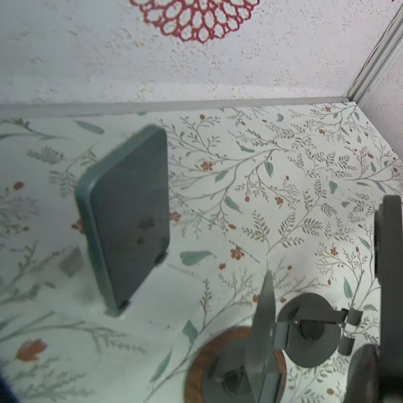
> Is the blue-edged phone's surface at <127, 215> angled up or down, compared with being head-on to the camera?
down
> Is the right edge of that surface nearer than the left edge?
no
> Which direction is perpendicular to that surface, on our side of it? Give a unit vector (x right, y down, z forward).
[0.89, 0.35, -0.28]
